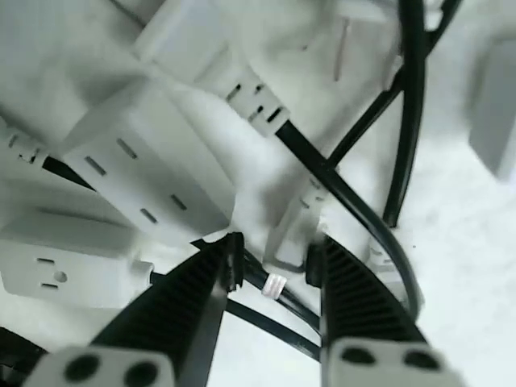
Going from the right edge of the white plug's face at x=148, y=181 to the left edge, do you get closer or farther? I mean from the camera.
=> farther
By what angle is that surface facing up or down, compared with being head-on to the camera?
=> 38° down
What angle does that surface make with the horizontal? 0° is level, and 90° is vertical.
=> 3°
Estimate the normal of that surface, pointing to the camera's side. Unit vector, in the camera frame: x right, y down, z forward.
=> (-0.08, 0.61, -0.78)
